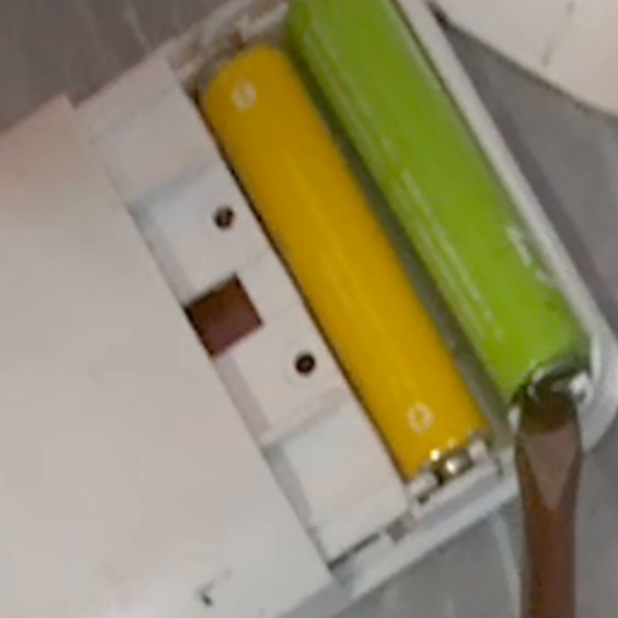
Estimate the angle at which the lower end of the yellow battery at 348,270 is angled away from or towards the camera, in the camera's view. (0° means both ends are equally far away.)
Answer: 23° towards the camera.
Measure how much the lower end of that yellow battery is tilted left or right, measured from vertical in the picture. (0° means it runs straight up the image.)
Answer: 28° right.
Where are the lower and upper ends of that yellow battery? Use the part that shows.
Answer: 454,466 and 232,56
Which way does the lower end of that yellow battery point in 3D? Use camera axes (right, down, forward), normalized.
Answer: (0.47, 0.80, -0.39)
